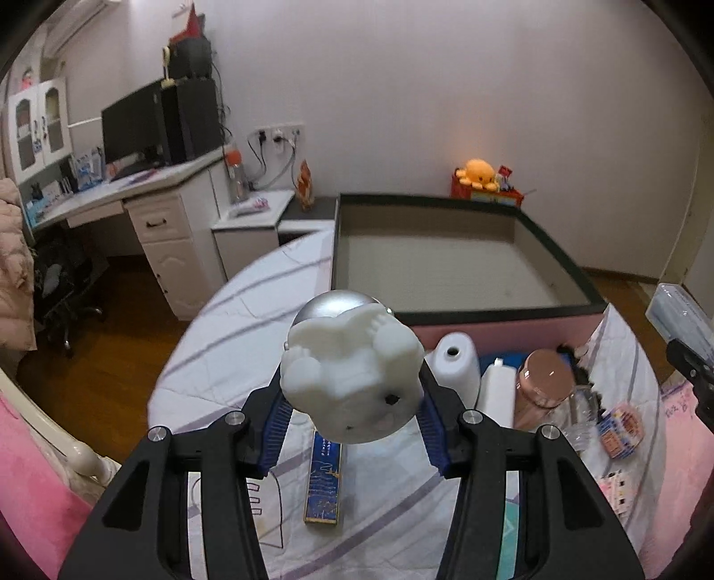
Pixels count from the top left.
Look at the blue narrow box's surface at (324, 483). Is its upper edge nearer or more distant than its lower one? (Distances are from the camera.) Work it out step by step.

Normal (right, down, forward): [0.05, -0.77, -0.64]
Result: More distant.

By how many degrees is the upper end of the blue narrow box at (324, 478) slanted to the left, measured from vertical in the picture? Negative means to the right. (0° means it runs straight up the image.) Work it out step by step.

Ends: upper (328, 431); lower (320, 524)
Result: -5

